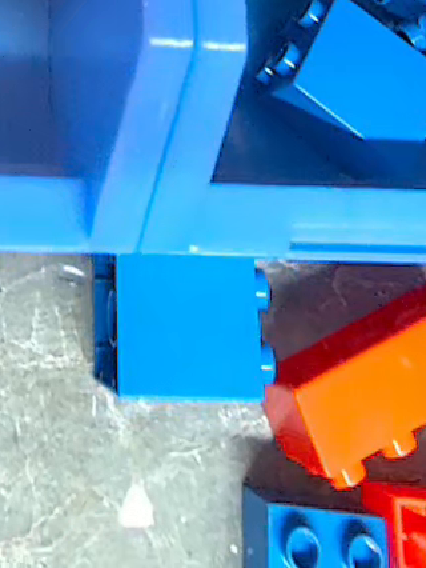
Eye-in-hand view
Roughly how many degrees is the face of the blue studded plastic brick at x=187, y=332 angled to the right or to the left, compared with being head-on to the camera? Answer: Right by 16 deg.
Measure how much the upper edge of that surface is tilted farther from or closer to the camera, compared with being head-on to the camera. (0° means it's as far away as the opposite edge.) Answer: Closer by 4 deg.
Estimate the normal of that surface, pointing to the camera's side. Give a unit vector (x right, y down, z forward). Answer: x=0.30, y=0.03, z=-0.95
